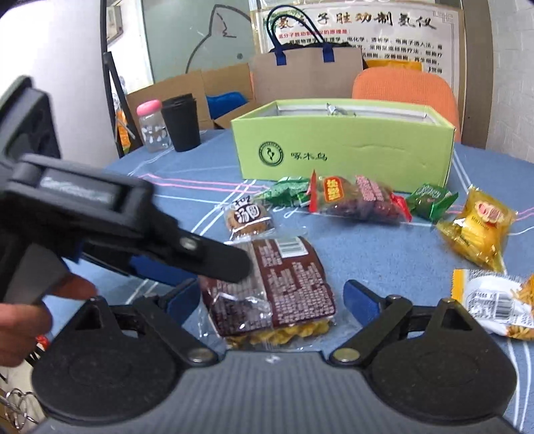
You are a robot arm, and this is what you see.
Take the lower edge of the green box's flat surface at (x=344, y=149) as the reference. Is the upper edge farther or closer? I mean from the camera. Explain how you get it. Normal (right, down, forward): [-0.40, 0.55, -0.74]
Result: closer
